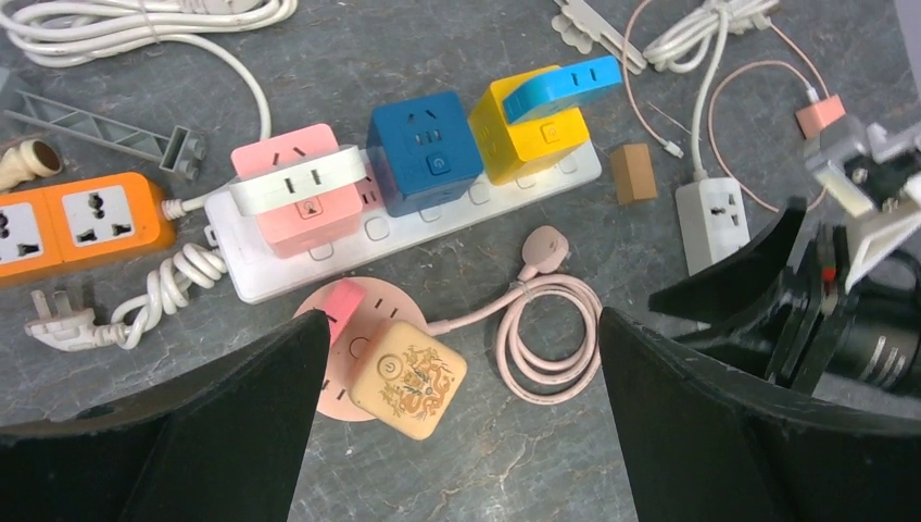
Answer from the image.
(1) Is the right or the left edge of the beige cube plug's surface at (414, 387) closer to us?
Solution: The left edge
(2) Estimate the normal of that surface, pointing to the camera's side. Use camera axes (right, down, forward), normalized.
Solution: (0.29, -0.13, -0.95)
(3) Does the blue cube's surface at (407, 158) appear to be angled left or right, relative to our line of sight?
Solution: Right
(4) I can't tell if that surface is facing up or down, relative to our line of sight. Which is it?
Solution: Up
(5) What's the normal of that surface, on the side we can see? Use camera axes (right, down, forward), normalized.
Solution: (0.26, -0.15, -0.95)
